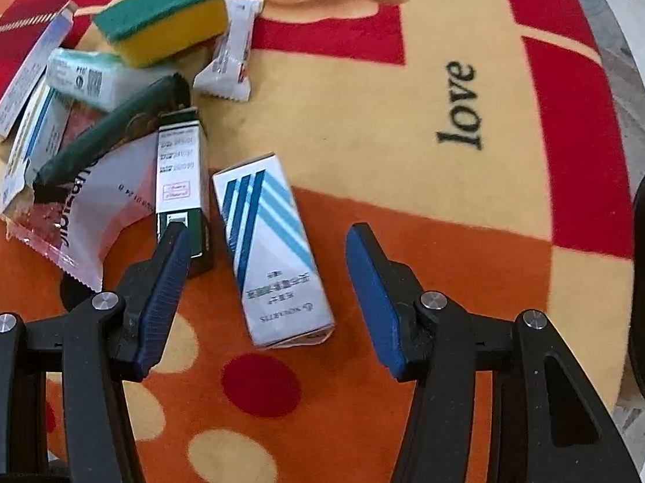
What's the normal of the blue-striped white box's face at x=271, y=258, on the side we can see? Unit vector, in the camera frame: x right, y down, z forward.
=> [-0.08, -0.25, -0.96]
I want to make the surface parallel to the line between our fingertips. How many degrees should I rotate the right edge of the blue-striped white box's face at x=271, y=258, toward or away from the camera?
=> turn it away from the camera by 14°
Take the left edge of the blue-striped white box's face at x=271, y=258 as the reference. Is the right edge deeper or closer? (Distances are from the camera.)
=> closer
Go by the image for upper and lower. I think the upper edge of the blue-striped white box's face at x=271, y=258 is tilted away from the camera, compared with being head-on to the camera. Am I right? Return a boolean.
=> true
